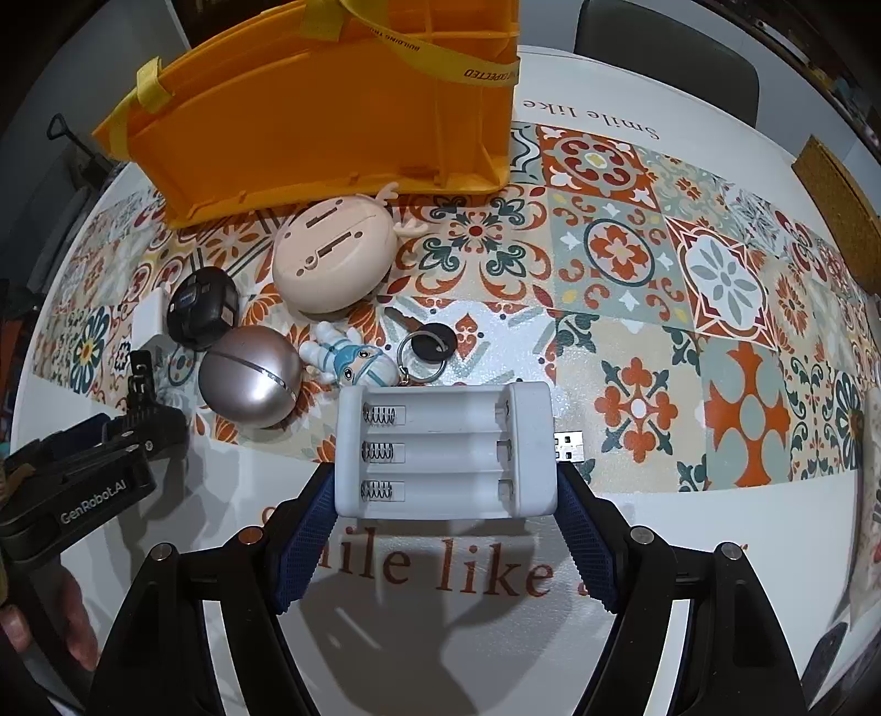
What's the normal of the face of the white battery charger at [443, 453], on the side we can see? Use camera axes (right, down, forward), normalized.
(0.00, -0.38, -0.93)
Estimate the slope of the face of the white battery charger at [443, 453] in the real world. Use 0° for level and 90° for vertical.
4°
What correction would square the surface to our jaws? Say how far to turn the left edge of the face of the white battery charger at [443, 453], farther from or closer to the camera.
turn it farther from the camera by 1°
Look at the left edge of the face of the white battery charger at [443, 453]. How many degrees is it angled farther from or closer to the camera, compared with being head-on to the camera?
closer by 1°
